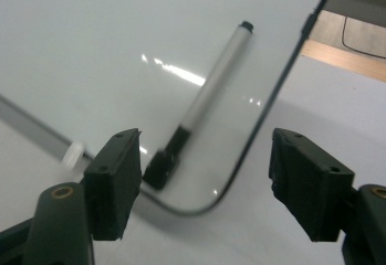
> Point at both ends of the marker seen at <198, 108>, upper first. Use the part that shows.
<250, 23> and <150, 186>
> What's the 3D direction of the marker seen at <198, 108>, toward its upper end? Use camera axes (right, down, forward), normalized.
(0.52, -0.85, -0.02)
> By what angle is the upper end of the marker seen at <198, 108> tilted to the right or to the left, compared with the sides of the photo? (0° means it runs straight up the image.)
31° right.
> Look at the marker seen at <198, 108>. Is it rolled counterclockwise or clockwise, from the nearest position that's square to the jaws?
CW.
